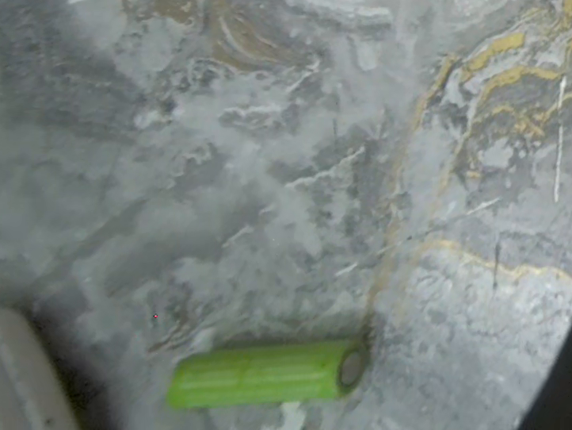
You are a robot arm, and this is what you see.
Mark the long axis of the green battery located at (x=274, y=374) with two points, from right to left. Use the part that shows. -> (x=365, y=367) and (x=170, y=383)
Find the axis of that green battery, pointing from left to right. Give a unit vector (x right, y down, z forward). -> [0.74, 0.01, -0.68]
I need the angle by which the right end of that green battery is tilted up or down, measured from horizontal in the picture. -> up by 5°
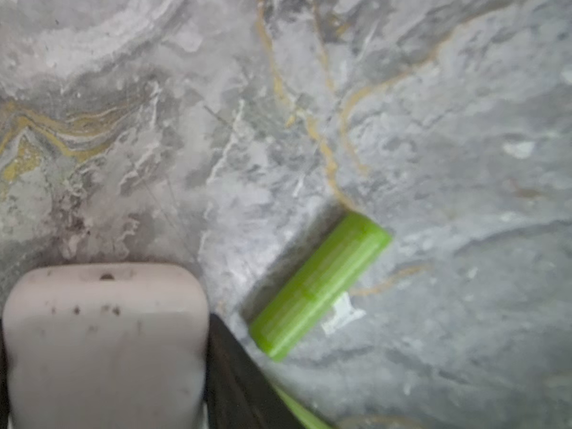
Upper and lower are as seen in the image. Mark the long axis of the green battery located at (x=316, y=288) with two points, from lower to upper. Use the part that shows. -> (x=261, y=351) and (x=374, y=222)
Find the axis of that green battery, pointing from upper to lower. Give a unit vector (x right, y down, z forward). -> [-0.62, 0.79, -0.02]
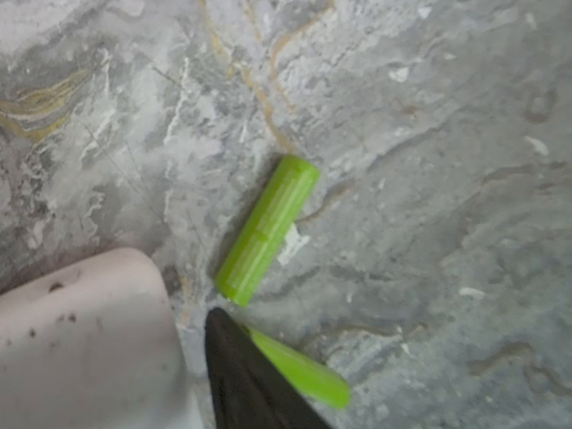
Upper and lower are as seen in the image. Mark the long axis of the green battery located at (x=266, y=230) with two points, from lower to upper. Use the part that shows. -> (x=228, y=299) and (x=305, y=160)
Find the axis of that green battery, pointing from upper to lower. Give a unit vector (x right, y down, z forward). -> [-0.49, 0.87, -0.02]
